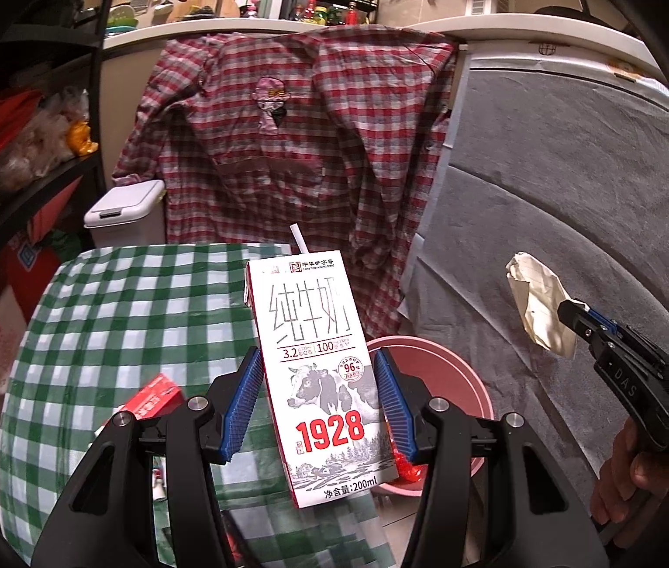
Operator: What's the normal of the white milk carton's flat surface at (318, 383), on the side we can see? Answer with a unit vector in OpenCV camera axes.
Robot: x=0.23, y=-0.43, z=-0.87
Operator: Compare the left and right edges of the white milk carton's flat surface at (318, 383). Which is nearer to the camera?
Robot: The left edge.
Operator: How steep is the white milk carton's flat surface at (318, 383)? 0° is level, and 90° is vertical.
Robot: 25°.
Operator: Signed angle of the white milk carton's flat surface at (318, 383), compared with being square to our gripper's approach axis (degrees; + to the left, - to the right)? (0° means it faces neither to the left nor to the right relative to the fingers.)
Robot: -13
